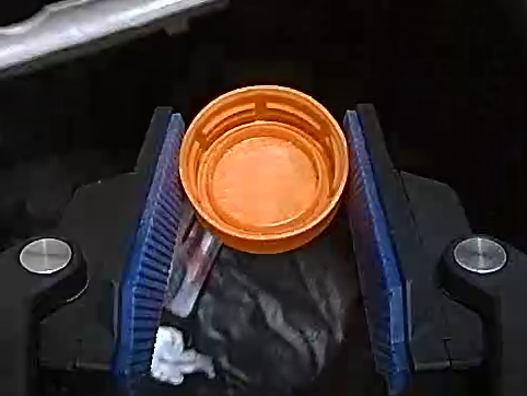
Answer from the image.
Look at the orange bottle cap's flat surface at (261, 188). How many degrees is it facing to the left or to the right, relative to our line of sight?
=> 8° left
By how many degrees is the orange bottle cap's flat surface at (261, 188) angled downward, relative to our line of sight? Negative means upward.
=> -12
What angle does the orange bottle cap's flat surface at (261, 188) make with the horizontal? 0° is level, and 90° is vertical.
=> 4°
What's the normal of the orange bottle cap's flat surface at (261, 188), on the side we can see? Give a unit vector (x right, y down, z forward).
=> (-0.13, -0.20, -0.97)
